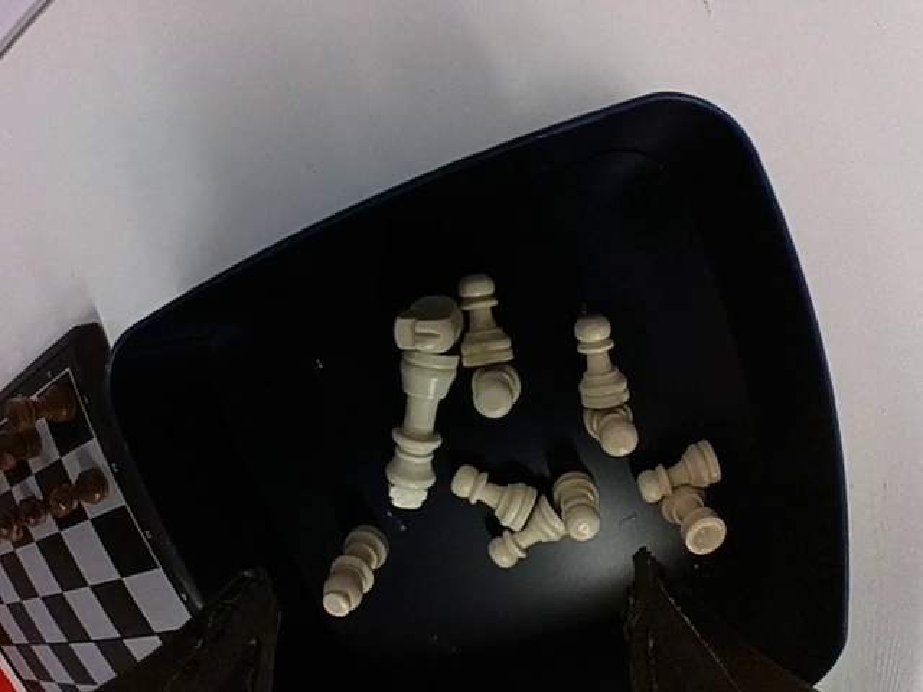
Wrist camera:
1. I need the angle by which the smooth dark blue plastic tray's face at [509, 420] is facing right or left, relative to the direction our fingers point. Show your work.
Normal (right, down, forward): [-0.11, 0.11, -0.99]
Fingers: [-0.03, -0.44, 0.90]
Result: left by 9°
